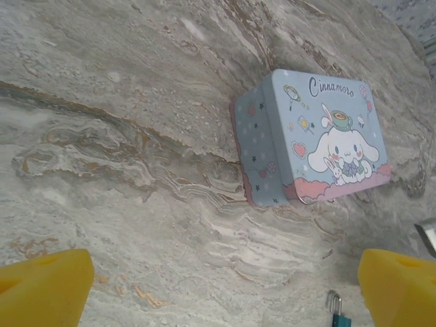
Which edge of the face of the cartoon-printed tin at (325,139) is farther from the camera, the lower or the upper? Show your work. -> Normal (right, down, forward): [0.52, -0.19, -0.84]
Result: upper
